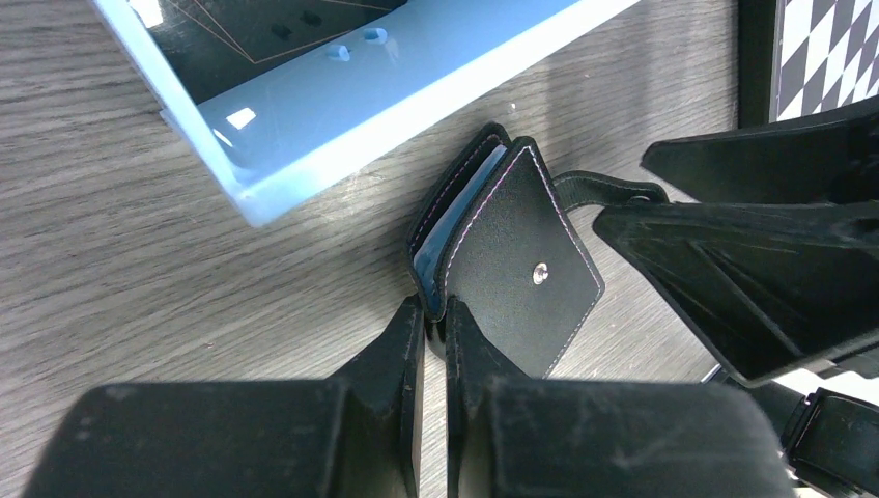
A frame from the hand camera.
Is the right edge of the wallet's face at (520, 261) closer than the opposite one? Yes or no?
No

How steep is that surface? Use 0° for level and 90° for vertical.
3 deg

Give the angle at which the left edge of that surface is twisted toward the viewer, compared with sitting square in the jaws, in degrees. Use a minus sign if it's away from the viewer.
40

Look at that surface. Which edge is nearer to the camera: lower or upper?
Upper

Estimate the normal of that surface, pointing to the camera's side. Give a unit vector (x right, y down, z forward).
x=0.65, y=0.27, z=-0.71

